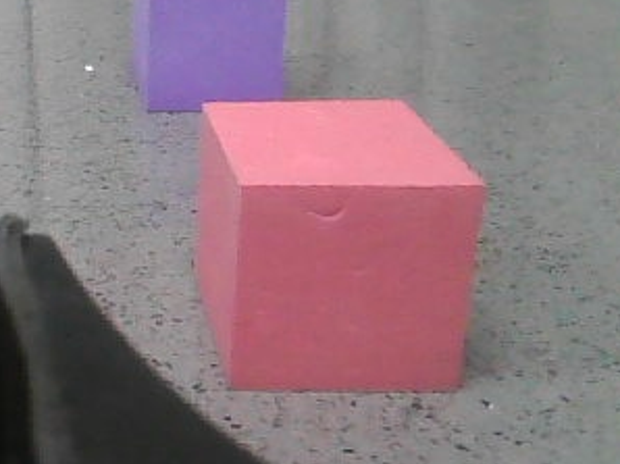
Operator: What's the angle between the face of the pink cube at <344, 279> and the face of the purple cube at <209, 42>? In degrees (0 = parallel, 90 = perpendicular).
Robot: 5°.
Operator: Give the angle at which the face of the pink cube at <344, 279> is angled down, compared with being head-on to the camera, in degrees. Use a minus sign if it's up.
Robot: 33
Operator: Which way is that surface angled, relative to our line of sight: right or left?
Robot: Right.
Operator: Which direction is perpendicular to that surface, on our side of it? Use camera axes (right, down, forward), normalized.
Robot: x=0.22, y=0.49, z=-0.85
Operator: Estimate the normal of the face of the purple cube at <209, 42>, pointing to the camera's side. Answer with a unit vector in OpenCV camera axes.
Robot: x=0.14, y=0.52, z=-0.84
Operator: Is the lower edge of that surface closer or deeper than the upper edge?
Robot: Deeper.
